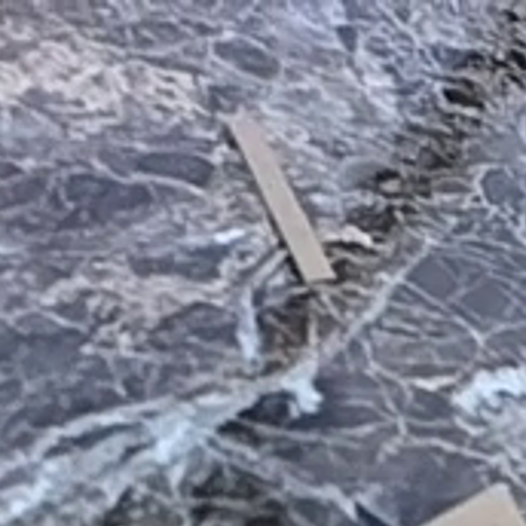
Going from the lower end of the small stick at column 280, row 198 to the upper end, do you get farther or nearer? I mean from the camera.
farther
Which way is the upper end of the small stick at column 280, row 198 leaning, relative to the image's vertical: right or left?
left
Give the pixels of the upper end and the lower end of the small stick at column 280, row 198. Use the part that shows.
column 236, row 113 and column 322, row 284
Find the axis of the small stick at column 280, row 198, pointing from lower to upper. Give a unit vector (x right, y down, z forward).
[-0.38, -0.81, 0.45]
